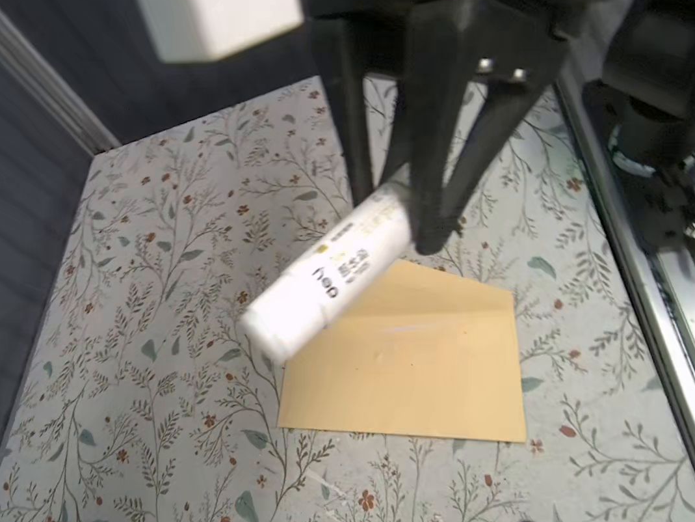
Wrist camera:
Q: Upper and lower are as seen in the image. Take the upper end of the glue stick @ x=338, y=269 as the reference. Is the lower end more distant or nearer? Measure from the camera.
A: nearer
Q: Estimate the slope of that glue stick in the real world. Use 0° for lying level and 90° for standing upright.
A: 11°
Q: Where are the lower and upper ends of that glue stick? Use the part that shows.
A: x=259, y=347 and x=421, y=186
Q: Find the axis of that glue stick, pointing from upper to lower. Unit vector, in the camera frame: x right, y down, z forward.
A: (-0.67, 0.63, -0.41)
